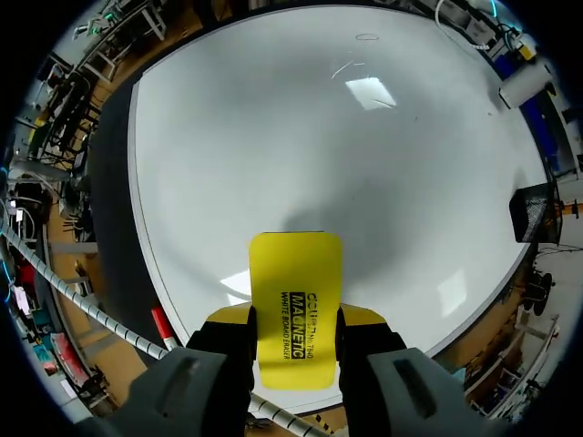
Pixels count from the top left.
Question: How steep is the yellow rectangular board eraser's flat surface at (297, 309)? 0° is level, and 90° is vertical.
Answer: 4 degrees

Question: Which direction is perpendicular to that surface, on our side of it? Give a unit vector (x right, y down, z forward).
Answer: [-0.01, -0.13, -0.99]

